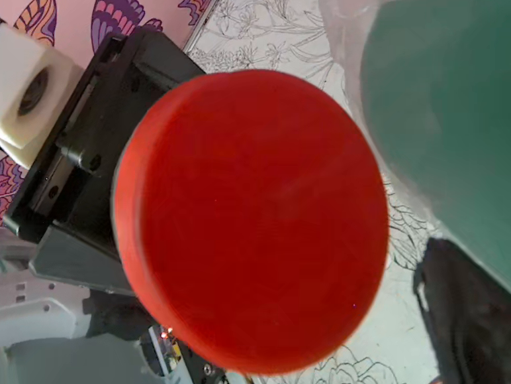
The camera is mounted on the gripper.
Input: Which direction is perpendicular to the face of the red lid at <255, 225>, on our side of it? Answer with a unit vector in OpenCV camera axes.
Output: [0.33, 0.10, -0.94]
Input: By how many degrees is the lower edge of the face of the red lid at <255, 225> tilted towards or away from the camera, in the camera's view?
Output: 10° away from the camera.
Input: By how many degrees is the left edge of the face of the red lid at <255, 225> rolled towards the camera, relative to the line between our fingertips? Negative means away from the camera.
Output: 13
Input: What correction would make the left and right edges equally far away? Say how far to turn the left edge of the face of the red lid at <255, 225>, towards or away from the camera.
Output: Turn it 20° away from the camera.
